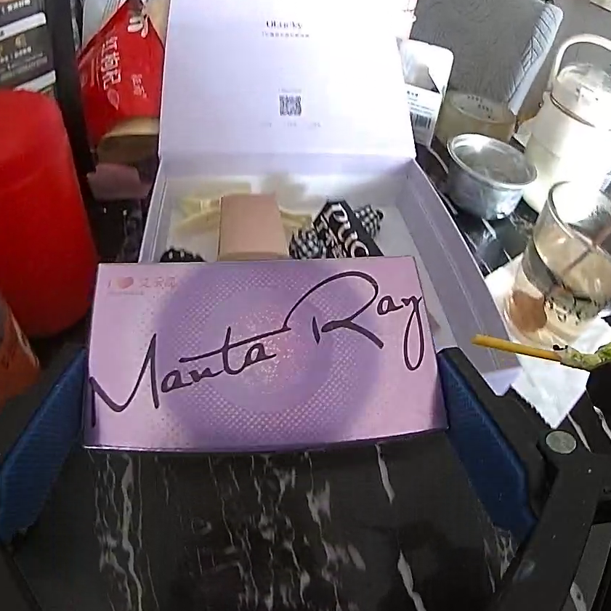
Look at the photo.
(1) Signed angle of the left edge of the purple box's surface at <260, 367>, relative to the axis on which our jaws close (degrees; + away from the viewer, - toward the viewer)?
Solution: 0
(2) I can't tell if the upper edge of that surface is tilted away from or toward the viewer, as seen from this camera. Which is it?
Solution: Away from the viewer.
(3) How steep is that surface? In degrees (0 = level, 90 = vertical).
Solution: 18 degrees.
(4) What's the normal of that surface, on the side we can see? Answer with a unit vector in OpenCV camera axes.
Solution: (0.11, -0.36, -0.93)
